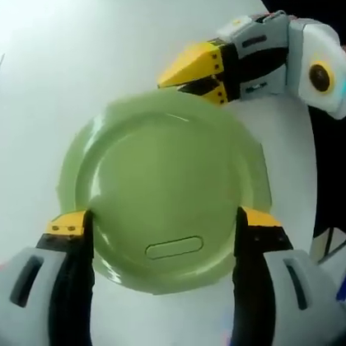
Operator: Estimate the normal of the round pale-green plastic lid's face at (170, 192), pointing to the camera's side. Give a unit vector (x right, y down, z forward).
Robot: (0.06, 0.09, -0.99)
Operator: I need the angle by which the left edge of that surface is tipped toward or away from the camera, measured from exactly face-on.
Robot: 3° toward the camera
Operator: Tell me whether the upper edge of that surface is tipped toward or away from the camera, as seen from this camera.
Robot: Toward the camera
